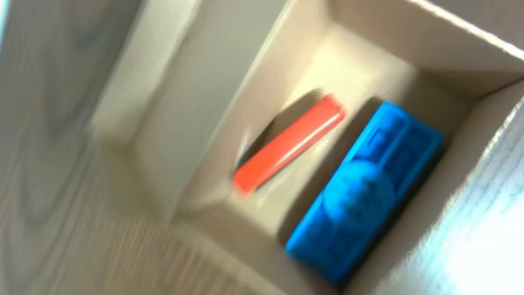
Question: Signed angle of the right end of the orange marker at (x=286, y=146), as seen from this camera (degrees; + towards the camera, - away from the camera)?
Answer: 2

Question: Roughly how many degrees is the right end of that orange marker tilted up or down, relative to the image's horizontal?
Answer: Up by 39°

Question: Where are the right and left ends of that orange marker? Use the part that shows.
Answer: (x=339, y=104) and (x=236, y=187)

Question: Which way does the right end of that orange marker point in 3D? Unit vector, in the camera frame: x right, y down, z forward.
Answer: x=0.77, y=-0.63, z=-0.08

